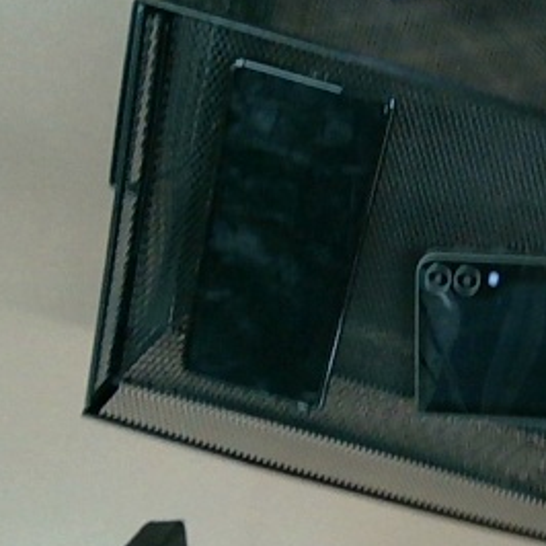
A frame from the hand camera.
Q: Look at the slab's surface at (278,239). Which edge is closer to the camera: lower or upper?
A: upper
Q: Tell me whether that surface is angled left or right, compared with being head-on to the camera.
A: left
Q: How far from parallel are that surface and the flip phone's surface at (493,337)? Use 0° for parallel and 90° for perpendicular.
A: 2 degrees
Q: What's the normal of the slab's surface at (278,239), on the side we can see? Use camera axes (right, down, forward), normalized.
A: [-0.28, 0.35, -0.89]
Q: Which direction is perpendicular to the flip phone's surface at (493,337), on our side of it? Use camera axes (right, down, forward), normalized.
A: [-0.29, 0.32, -0.90]
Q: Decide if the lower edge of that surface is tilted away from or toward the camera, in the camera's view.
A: away
